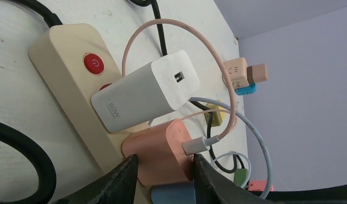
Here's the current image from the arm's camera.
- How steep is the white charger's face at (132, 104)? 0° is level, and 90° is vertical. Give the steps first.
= Normal (right, down, forward): x=-0.42, y=0.36, z=-0.83
Up: x=0.85, y=-0.16, z=-0.50
Result: 90 deg
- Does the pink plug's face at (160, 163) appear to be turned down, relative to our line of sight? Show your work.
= Normal (right, down, forward): x=-0.41, y=0.32, z=-0.85
Result: Yes
